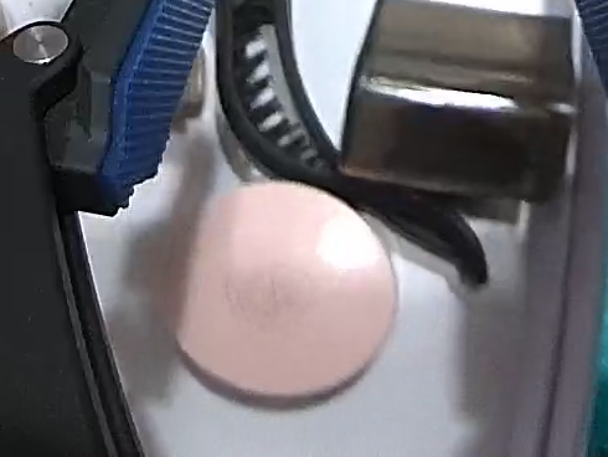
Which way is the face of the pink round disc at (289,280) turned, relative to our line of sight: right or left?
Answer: left
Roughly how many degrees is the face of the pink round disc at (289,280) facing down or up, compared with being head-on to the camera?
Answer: down by 4°
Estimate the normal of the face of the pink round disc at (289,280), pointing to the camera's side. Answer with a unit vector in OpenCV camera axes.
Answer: x=-0.15, y=0.00, z=-0.99
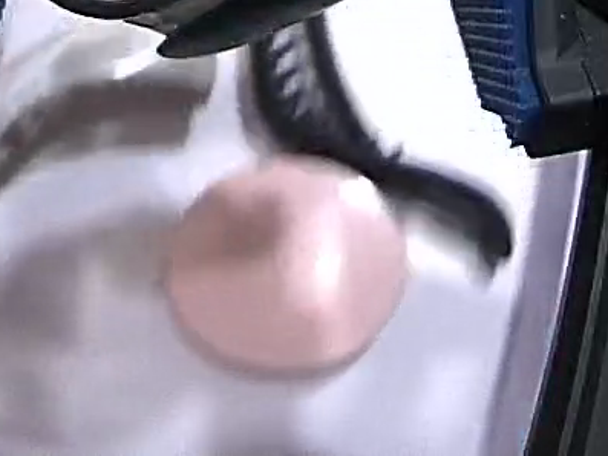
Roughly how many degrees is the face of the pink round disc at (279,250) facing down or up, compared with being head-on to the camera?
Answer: up by 4°
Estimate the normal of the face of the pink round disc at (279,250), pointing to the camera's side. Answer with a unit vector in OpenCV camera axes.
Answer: x=-0.03, y=-0.09, z=-1.00
